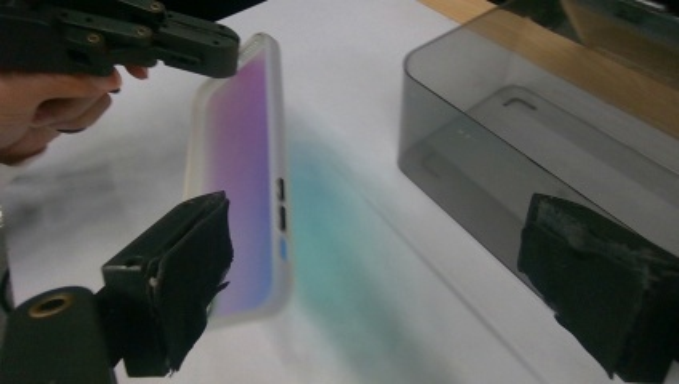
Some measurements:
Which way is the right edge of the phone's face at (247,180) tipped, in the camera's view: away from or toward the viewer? Toward the viewer.
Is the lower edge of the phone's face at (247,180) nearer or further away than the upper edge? Nearer.
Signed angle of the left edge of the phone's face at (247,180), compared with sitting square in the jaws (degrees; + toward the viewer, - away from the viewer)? -43
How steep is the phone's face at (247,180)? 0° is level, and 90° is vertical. 40 degrees.
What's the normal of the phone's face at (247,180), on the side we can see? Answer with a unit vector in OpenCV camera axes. [-0.68, -0.26, -0.68]
